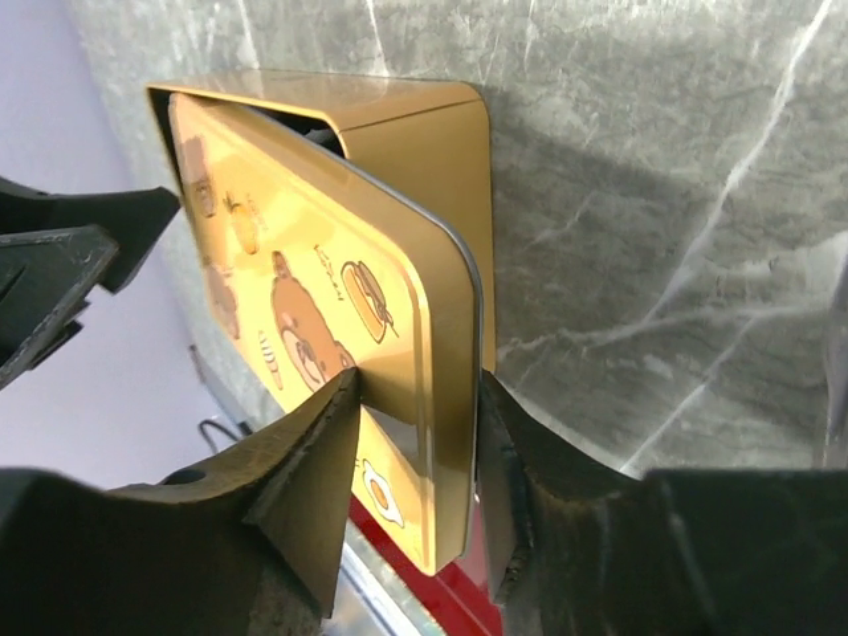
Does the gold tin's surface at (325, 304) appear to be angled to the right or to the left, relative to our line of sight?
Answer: left
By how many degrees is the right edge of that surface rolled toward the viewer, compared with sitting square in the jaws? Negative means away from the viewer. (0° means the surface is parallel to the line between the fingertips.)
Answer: 52
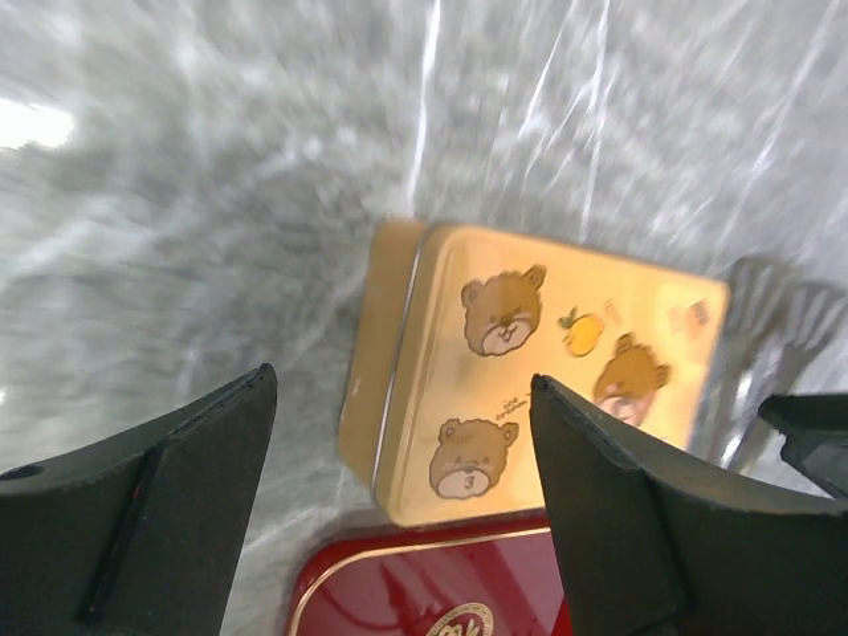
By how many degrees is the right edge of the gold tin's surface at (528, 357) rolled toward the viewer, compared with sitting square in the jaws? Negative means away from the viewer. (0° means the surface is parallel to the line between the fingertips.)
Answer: -32
